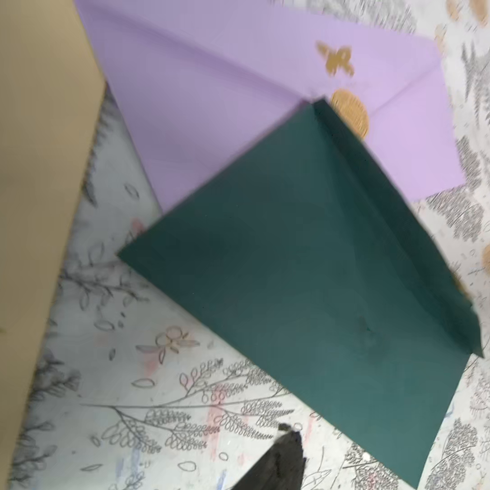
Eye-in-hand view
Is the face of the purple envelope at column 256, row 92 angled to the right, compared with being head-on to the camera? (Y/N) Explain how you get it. Normal (right, down, forward): (0.32, -0.08, -0.94)
Result: Y
